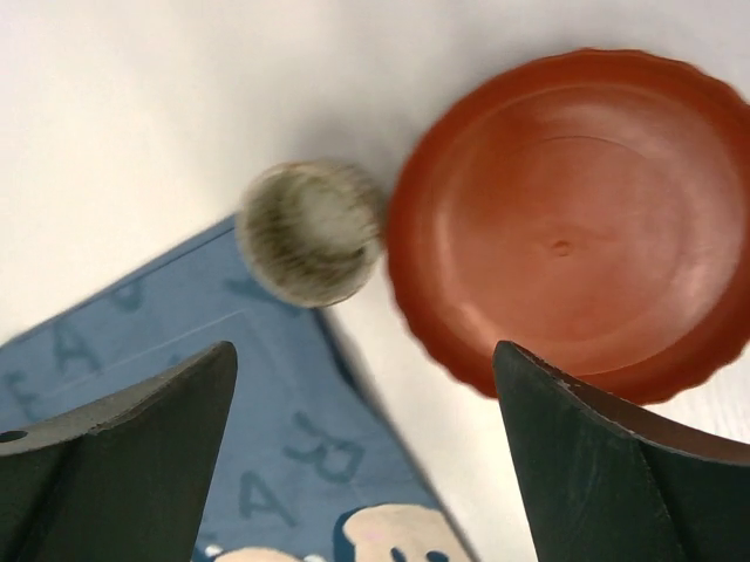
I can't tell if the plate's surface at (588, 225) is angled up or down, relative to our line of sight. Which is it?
Down.
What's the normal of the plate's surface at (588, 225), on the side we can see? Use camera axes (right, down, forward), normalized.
(-0.28, 0.38, -0.88)
